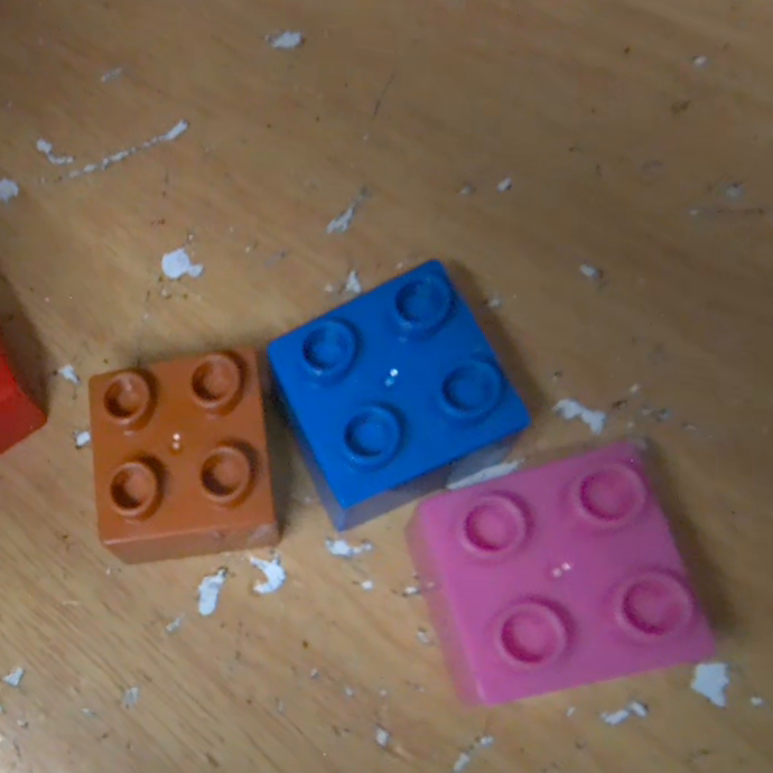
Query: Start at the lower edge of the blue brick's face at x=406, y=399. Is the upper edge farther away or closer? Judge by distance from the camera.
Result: farther away
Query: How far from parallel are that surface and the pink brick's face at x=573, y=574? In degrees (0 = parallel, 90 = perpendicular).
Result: 1°
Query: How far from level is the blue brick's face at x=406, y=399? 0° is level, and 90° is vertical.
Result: 1°
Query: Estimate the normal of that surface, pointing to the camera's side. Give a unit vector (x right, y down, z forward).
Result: (0.07, -0.37, -0.92)
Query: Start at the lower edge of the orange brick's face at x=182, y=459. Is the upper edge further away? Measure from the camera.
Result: yes
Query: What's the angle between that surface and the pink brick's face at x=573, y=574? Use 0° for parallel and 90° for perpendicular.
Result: 2°
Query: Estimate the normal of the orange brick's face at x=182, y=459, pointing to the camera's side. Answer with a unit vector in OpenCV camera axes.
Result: (0.10, -0.35, -0.93)
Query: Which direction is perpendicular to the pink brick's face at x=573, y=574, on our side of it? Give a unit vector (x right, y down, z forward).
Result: (0.08, -0.38, -0.92)
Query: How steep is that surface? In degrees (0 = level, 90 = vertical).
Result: 0°
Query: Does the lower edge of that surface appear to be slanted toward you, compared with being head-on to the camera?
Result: yes
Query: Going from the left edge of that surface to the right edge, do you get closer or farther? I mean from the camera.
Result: farther
